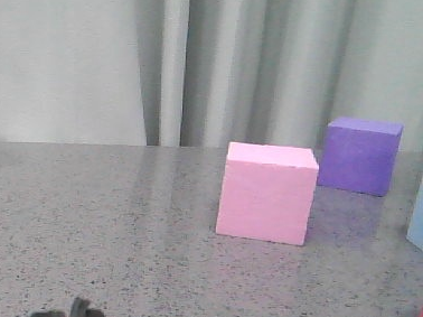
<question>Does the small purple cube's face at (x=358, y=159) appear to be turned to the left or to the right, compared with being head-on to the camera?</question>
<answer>Left.</answer>
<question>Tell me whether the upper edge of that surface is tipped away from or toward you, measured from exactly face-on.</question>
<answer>Toward.</answer>
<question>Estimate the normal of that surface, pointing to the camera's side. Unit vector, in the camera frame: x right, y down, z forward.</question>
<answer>x=-0.37, y=0.20, z=-0.91</answer>
